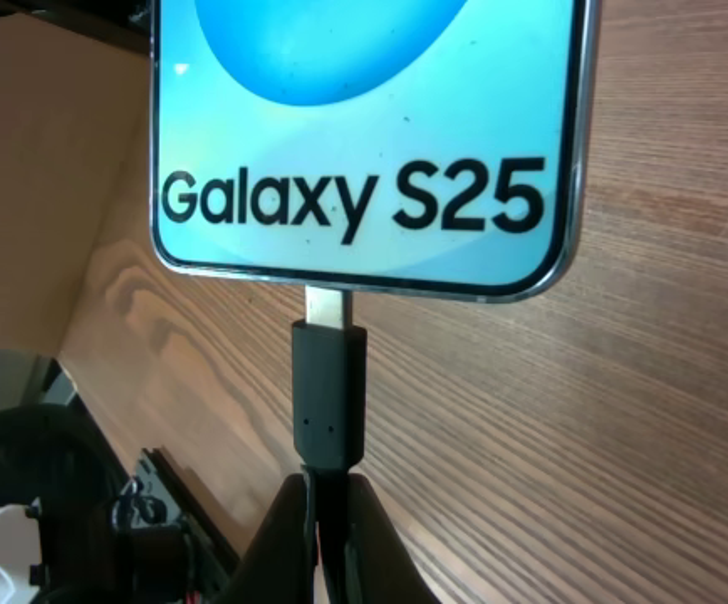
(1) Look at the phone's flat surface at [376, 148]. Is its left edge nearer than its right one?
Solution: no
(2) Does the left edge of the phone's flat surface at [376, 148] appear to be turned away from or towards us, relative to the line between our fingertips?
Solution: away
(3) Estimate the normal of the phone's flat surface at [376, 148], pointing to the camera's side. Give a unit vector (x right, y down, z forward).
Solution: [-0.45, 0.11, -0.89]
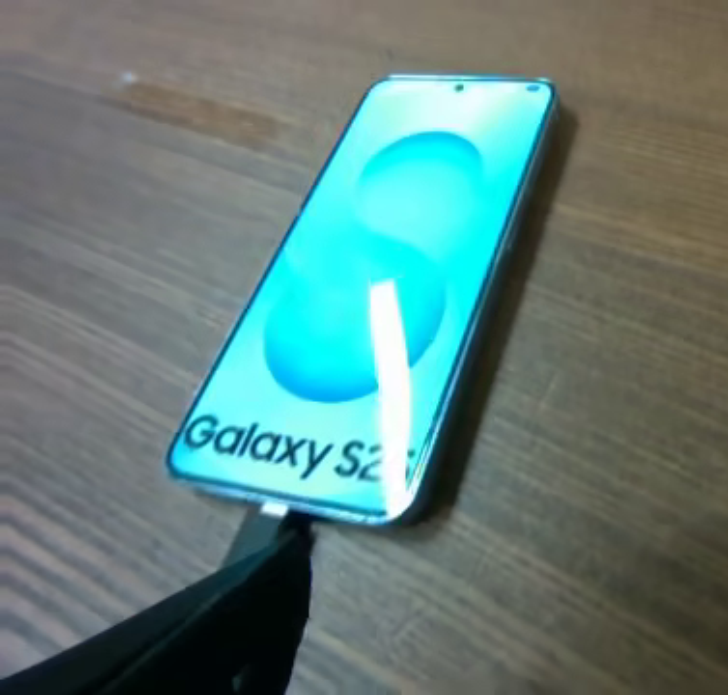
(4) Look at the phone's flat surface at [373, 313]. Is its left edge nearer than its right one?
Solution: no
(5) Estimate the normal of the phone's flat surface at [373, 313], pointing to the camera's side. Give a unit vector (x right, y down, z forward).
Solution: [-0.44, -0.49, -0.75]
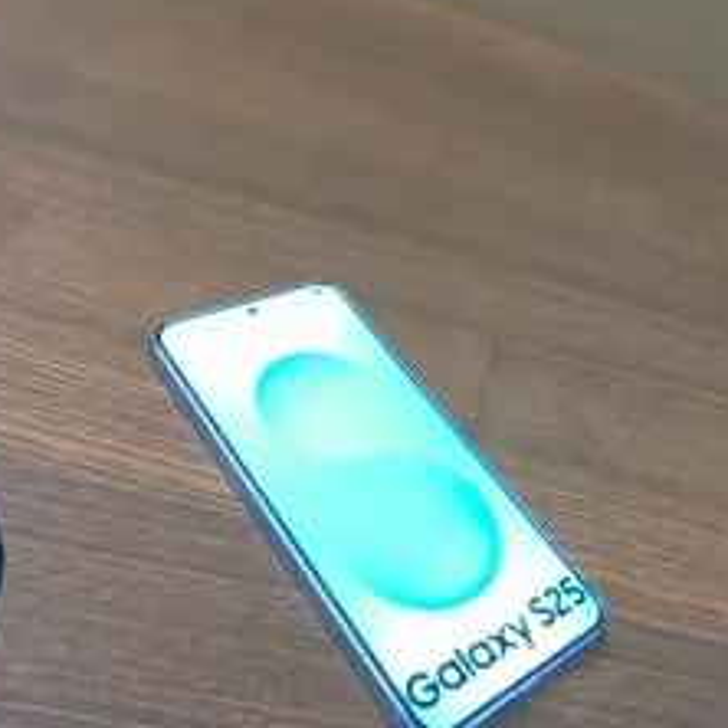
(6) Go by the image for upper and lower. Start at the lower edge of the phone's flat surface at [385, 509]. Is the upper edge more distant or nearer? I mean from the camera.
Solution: more distant
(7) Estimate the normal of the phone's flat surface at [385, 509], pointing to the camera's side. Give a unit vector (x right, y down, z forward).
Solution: [0.26, -0.67, -0.69]
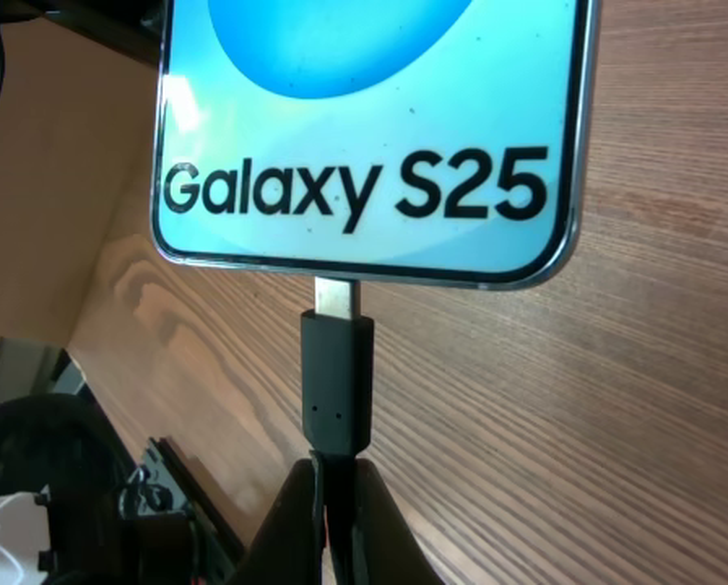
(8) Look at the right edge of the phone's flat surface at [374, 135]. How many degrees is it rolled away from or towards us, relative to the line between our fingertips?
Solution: towards by 27°
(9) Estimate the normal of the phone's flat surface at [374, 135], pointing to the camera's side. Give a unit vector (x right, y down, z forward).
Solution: [-0.42, 0.00, -0.91]
